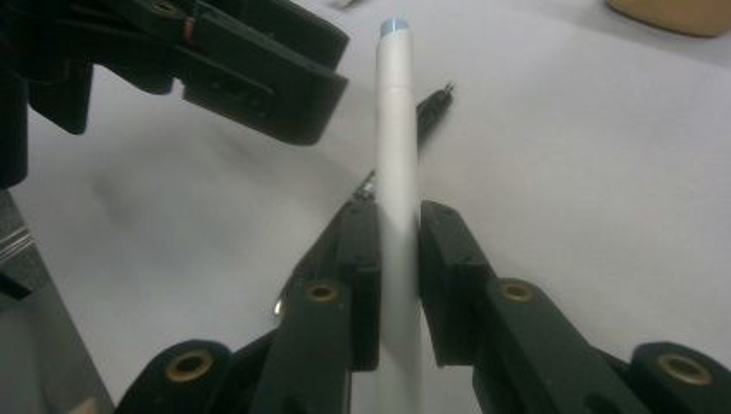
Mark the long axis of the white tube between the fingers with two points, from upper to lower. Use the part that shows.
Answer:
393,19 and 403,413
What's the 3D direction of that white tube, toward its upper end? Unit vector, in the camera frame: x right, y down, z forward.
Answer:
x=0.00, y=-0.97, z=0.22
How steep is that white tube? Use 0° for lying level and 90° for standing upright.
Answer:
24°
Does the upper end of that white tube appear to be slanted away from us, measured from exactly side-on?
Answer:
yes
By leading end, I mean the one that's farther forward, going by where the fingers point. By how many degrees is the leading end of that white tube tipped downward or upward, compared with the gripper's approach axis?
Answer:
up by 59°
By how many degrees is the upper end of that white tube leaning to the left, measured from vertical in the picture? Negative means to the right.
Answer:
1
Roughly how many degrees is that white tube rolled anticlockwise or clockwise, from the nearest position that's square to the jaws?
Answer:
anticlockwise by 1°
